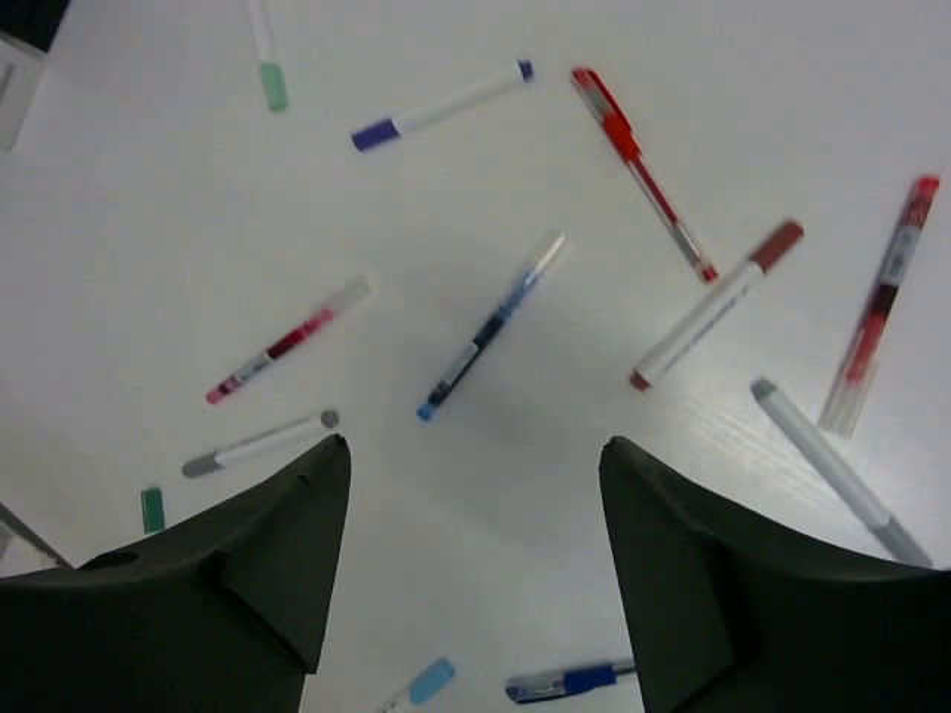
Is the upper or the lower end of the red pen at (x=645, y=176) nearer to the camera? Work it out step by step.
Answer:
Ends: upper (x=578, y=65); lower (x=709, y=283)
Axis, lower to upper (right, down, forward): x=-0.46, y=-0.87, z=0.14
Result: Lower.
